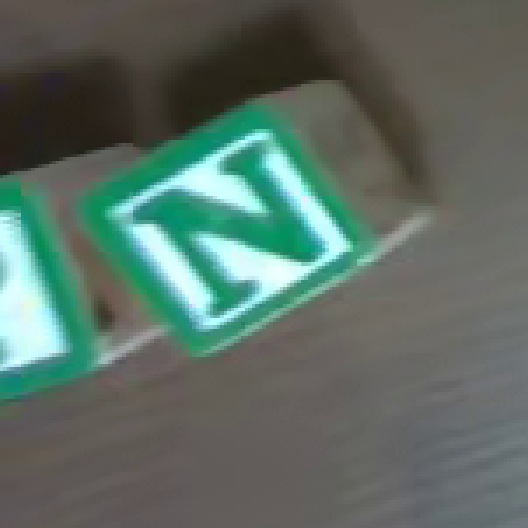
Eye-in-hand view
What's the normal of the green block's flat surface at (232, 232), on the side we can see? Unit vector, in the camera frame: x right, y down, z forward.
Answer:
[-0.33, 0.24, -0.92]
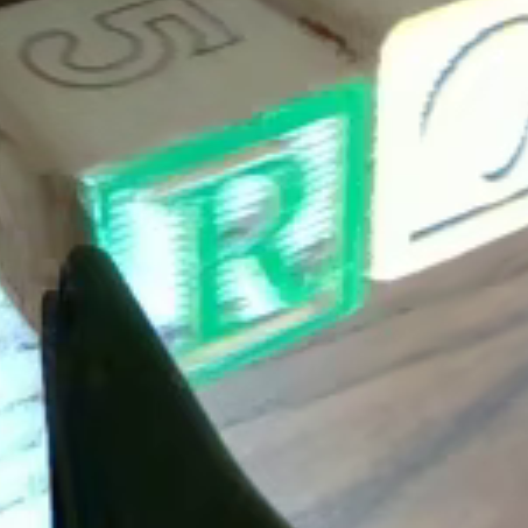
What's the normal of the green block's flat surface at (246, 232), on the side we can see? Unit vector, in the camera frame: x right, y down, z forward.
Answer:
[0.55, 0.50, -0.66]
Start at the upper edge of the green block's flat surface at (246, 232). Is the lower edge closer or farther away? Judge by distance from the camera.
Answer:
farther away
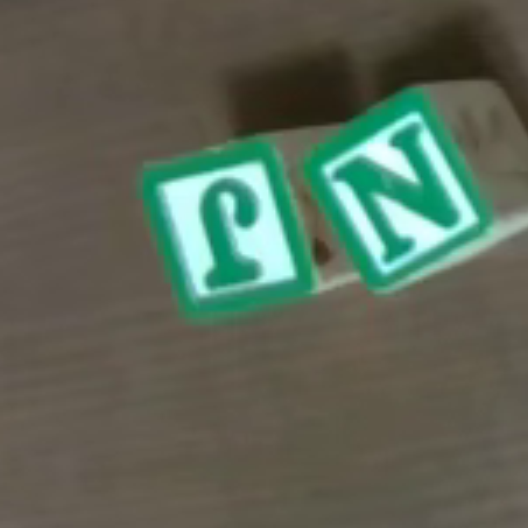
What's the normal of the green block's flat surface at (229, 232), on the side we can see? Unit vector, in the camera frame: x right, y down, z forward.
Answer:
[-0.59, 0.20, -0.78]
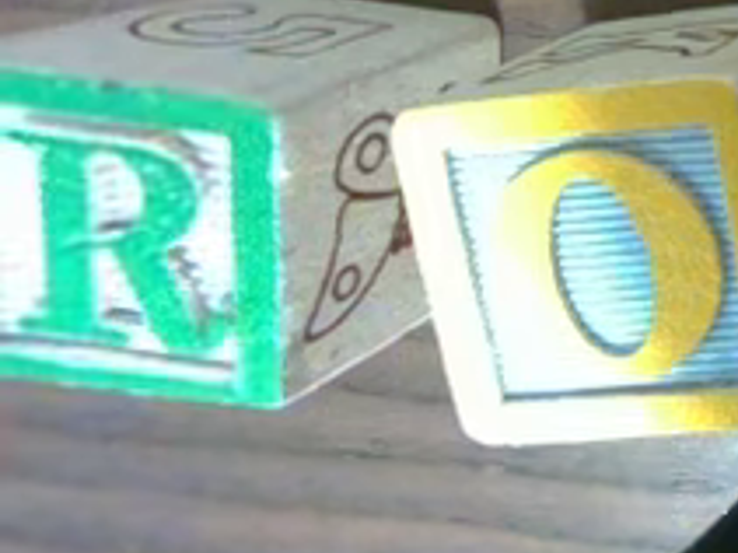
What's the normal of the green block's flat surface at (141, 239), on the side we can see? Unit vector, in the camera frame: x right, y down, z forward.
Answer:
[-0.56, 0.38, -0.73]
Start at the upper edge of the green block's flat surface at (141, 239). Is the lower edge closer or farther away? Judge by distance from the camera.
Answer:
farther away
